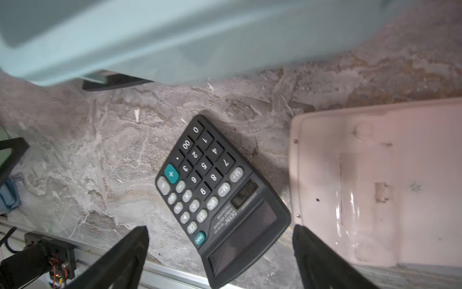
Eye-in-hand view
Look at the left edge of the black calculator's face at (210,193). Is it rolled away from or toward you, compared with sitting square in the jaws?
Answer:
Away
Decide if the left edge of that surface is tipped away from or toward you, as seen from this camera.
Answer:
Away
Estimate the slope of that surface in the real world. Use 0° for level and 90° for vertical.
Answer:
11 degrees
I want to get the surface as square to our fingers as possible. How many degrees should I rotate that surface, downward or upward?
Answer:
Turn it 27 degrees down
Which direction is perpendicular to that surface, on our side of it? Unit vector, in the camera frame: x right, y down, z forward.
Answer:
[-0.46, 0.00, -0.89]
